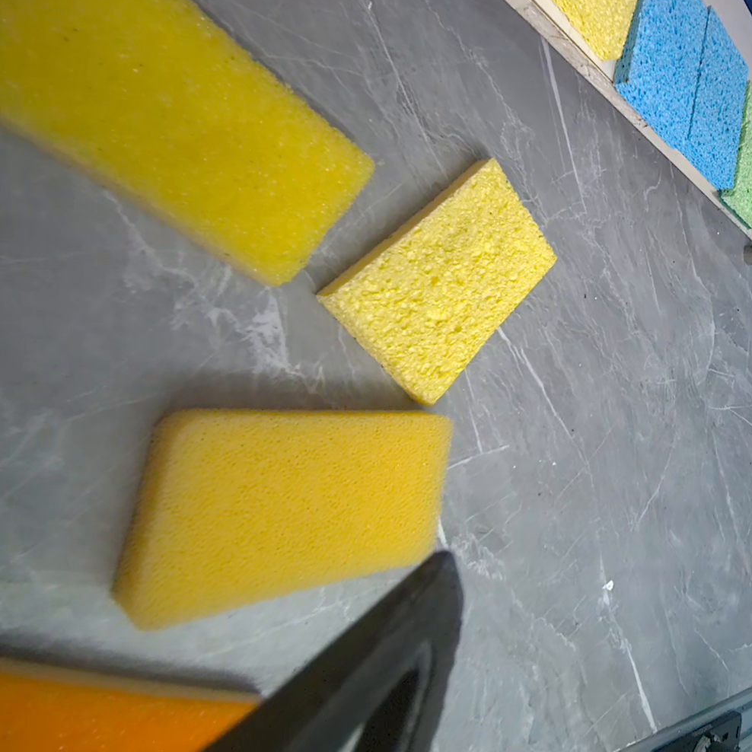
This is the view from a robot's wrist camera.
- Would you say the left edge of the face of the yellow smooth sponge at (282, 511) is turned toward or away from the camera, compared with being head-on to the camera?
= toward
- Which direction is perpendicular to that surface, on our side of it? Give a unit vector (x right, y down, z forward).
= (0.45, 0.07, -0.89)
